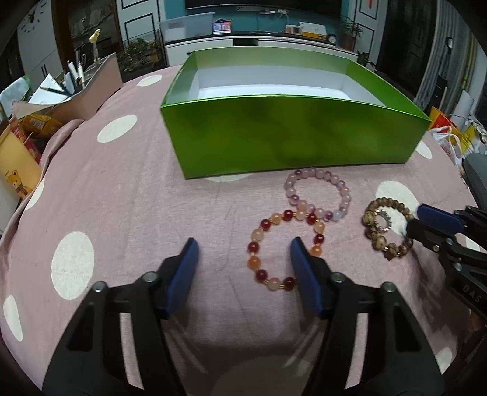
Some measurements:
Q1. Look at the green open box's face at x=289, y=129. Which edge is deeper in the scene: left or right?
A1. Right

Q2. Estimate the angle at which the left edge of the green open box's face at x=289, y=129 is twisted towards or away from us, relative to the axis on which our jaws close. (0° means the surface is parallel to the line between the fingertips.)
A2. 7° towards

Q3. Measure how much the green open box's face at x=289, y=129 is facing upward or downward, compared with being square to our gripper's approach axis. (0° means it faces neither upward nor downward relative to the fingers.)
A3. 40° down

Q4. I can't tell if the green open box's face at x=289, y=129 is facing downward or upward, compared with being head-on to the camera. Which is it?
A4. Down

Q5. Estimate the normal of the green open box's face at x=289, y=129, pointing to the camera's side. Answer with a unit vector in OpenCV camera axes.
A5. (0.12, 0.83, -0.55)

